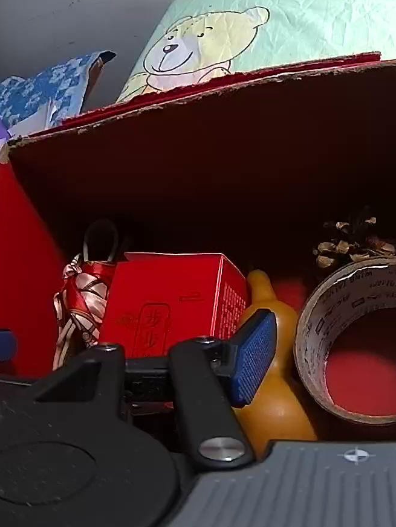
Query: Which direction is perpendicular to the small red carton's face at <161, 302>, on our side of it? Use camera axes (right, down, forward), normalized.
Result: x=-0.44, y=-0.45, z=-0.77
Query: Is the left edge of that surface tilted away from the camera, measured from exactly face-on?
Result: Yes
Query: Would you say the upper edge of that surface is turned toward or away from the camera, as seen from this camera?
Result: Away from the camera
